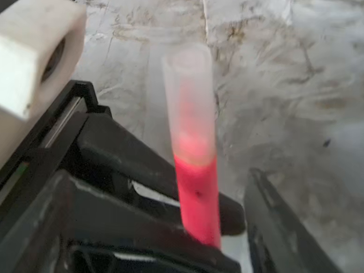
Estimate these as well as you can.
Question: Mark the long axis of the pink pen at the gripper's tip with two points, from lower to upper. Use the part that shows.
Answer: [200, 247] and [189, 44]

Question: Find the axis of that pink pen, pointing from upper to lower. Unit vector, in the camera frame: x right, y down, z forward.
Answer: (0.05, 0.69, 0.73)

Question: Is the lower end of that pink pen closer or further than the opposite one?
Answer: further

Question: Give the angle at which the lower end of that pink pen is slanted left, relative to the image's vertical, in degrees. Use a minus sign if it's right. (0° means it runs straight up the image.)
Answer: -3

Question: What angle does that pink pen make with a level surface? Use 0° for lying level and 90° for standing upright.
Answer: 58 degrees

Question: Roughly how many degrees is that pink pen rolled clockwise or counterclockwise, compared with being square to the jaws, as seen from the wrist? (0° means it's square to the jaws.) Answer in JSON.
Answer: {"direction": "counterclockwise", "degrees": 5}

